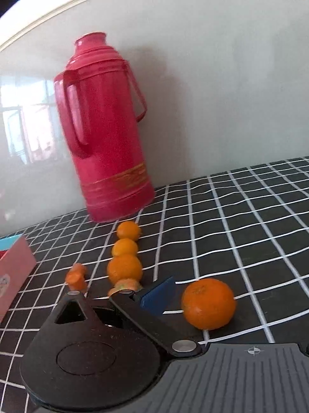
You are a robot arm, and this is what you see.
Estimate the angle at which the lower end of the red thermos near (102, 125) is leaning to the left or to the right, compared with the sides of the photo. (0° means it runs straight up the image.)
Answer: 9° right
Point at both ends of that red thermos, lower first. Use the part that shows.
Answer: (124, 217) and (95, 31)
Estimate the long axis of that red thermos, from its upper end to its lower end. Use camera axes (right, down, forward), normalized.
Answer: [0.24, 0.90, 0.35]
